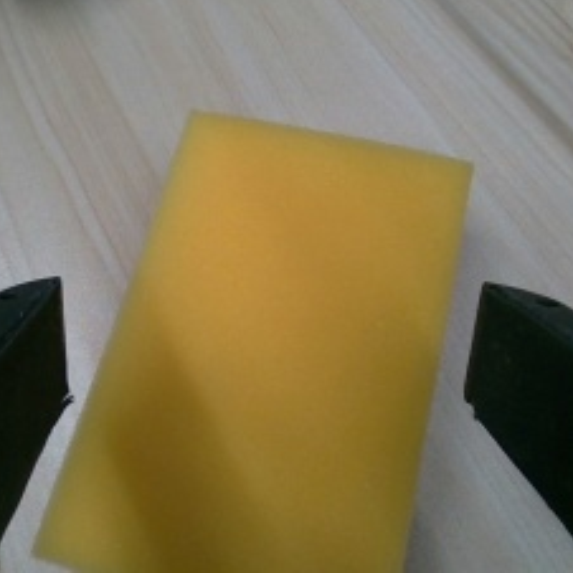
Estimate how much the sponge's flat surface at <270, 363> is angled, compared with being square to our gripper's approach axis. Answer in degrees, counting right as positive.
-8
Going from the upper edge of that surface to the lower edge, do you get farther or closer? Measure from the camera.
Closer
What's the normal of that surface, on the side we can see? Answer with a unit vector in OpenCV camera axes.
[0.03, -0.32, -0.95]
